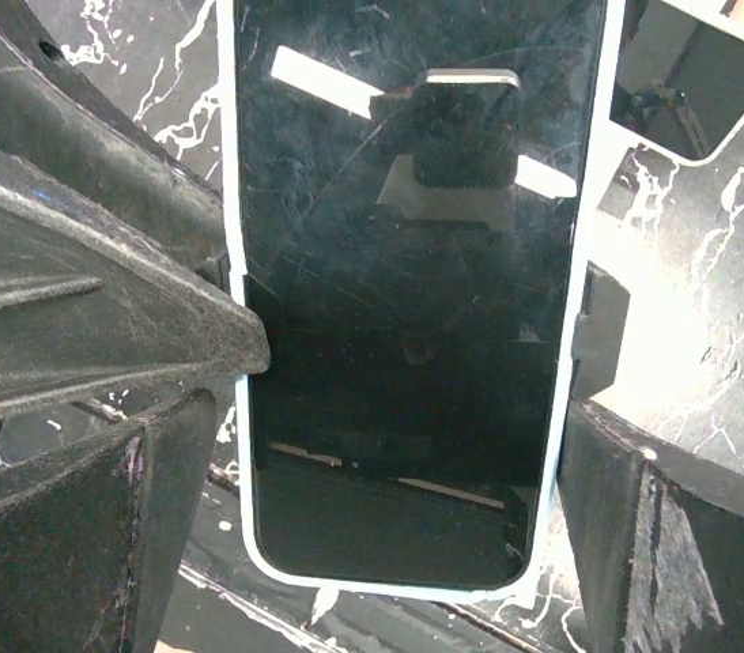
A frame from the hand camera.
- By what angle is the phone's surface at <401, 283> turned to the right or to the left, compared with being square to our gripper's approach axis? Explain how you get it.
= Normal (right, down, forward): (-0.11, 0.31, -0.94)
Fingers: (0.03, -0.76, 0.65)
Result: 4 deg left
